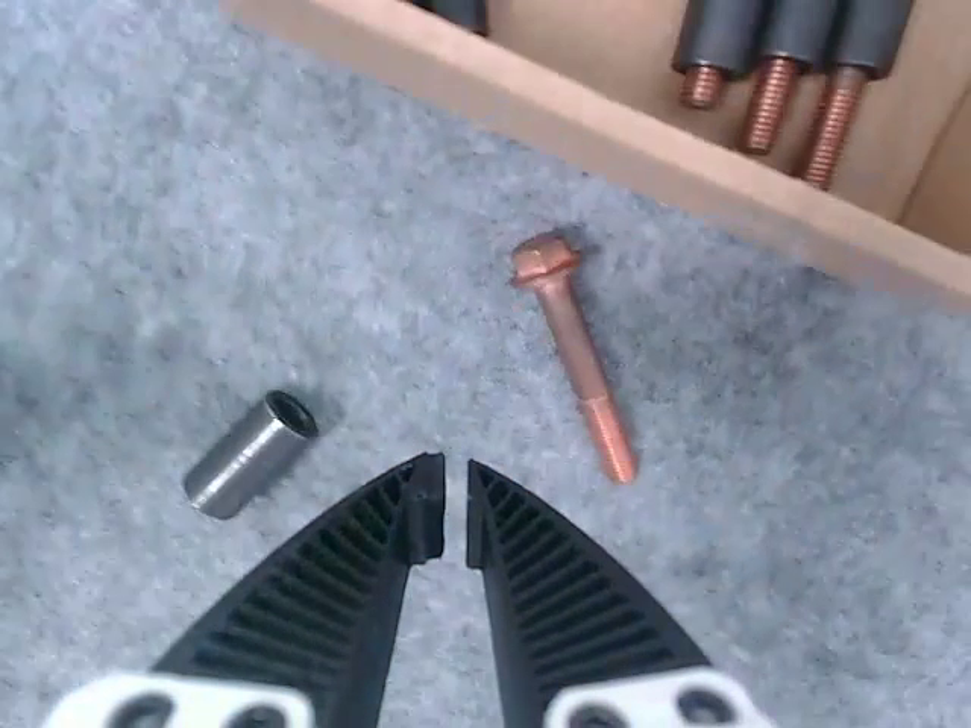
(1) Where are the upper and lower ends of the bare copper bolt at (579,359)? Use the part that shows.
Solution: (532,236) and (627,483)
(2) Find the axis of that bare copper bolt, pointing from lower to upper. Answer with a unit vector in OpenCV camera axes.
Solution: [-0.38, -0.85, -0.36]
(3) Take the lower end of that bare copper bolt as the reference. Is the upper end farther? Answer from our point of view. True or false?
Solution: False.
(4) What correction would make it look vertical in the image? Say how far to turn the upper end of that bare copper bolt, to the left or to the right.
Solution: Turn it 21 degrees right.
